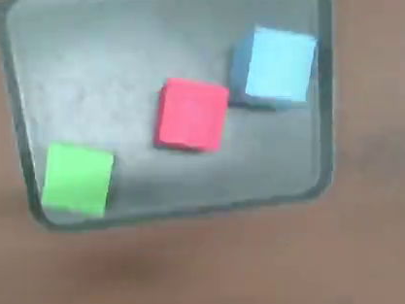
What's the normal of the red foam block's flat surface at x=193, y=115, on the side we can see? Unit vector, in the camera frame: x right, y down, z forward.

(0.23, 0.01, -0.97)

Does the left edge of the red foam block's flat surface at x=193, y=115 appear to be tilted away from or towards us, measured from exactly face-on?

towards

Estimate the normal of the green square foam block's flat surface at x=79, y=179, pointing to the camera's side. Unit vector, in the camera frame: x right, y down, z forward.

(0.24, 0.00, -0.97)

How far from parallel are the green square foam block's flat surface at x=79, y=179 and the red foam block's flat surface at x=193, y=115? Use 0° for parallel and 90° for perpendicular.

1 degree

